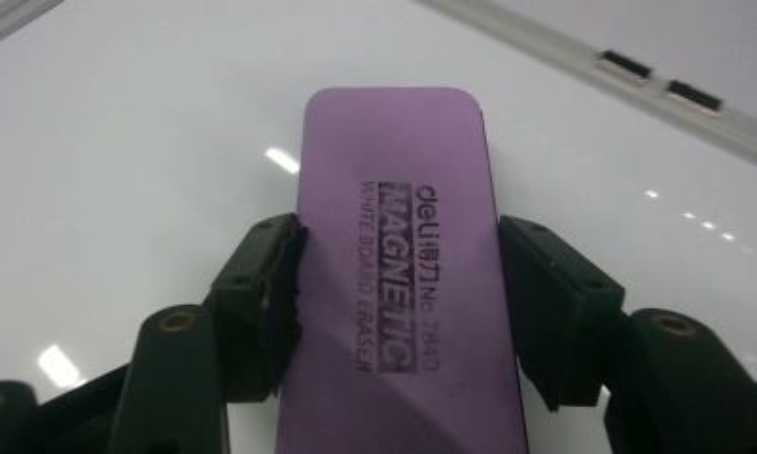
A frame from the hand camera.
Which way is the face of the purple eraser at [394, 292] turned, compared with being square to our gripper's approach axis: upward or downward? Up.
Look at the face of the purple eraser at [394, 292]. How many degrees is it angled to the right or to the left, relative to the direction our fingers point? 1° left.
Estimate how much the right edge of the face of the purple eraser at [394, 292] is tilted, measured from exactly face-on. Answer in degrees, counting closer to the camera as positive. -5
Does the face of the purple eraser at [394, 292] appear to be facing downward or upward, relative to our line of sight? Up.
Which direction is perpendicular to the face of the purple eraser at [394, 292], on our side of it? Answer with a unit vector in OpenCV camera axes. (0.04, -0.40, -0.92)
